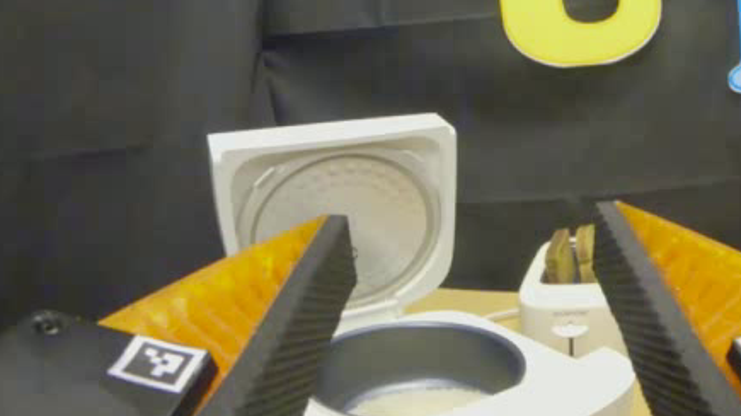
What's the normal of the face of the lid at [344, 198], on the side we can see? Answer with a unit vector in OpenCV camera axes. [0.40, 0.47, -0.78]
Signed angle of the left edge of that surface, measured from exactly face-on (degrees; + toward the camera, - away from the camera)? 24
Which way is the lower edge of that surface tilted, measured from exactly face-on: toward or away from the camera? Away from the camera.
